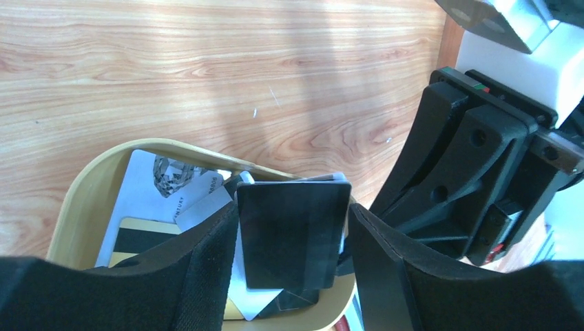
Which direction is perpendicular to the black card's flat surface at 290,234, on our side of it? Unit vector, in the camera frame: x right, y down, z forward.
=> x=0.06, y=0.48, z=-0.88
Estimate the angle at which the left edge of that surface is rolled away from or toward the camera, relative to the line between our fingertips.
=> Toward the camera by 5°.
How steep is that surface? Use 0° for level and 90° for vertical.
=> 43°.
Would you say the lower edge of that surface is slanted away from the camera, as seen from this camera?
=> Yes.
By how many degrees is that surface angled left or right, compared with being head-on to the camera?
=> Right by 4°.
